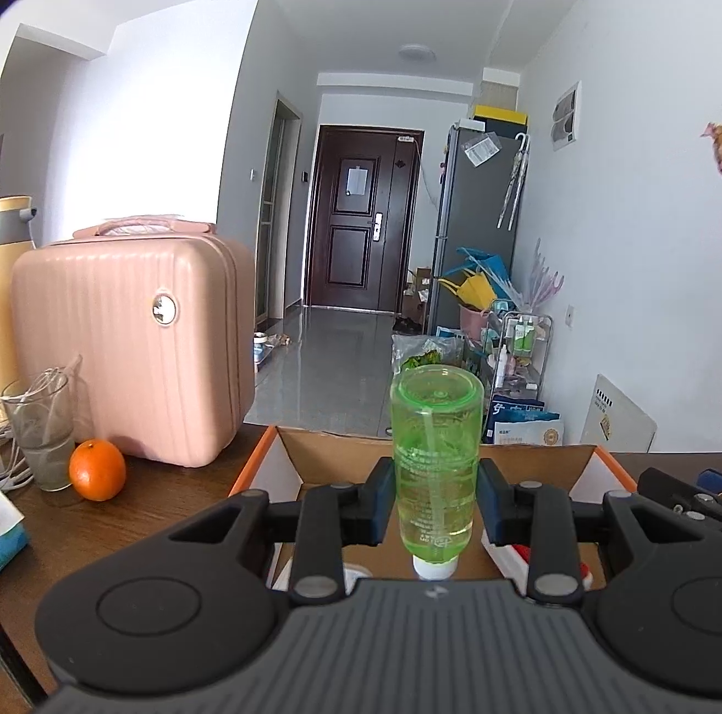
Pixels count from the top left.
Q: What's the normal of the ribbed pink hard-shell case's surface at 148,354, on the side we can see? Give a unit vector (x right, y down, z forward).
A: [-0.05, 0.33, -0.94]
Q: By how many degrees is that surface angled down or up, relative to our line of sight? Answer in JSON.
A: {"direction": "down", "degrees": 22}
